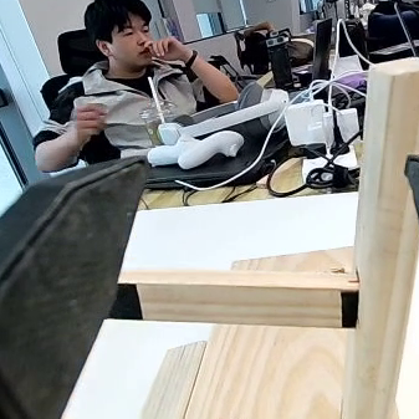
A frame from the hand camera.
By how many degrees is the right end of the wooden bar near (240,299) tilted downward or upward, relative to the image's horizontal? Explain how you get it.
Ends: right (358,305); left (117,292)
Result: Downward by 3°

